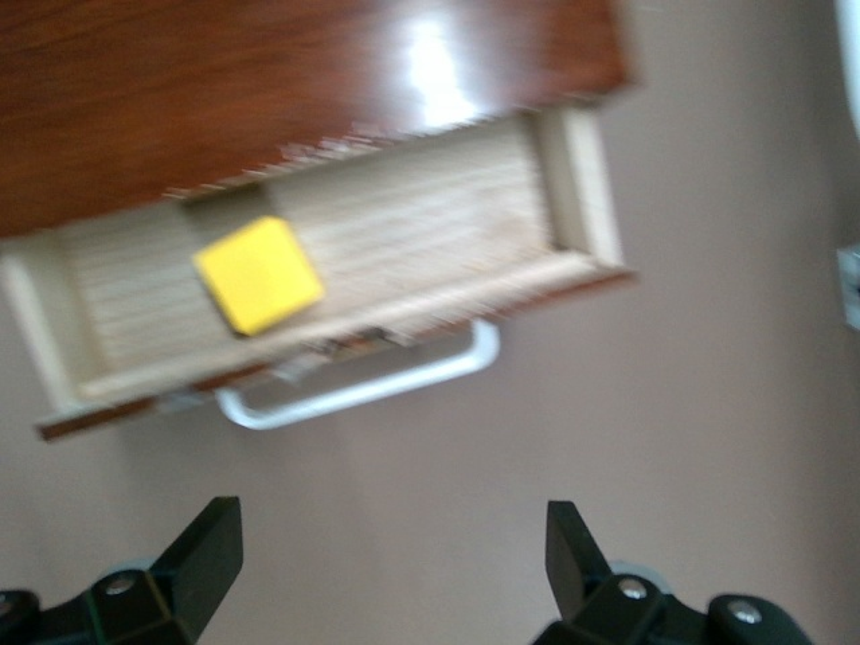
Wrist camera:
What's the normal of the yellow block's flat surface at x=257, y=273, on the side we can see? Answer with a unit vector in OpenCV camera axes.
[0.17, 0.09, -0.98]
